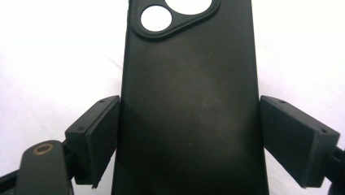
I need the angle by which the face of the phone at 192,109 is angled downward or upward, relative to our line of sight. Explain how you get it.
Normal (right, down, forward): (0.01, -0.25, -0.97)
Result: 11 degrees upward
